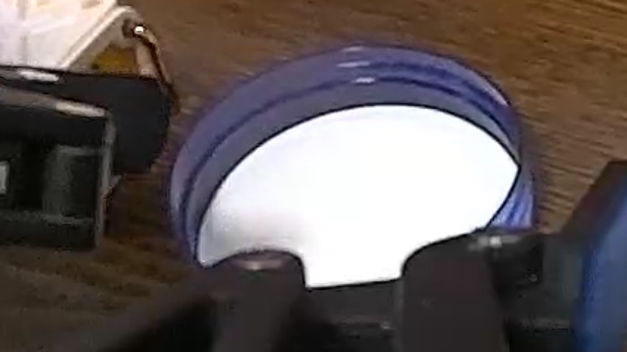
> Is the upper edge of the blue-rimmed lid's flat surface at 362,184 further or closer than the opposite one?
further
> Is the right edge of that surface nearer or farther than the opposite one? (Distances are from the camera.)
nearer
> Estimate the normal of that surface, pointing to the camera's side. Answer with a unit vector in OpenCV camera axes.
[-0.20, -0.70, -0.68]
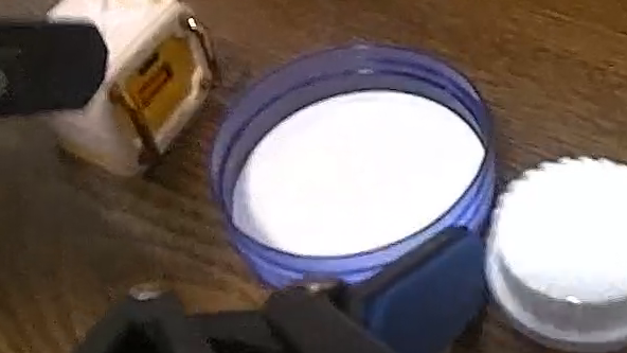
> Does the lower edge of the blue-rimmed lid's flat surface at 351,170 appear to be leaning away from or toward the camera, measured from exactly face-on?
toward
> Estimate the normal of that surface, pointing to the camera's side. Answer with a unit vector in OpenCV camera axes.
[-0.22, -0.65, -0.73]
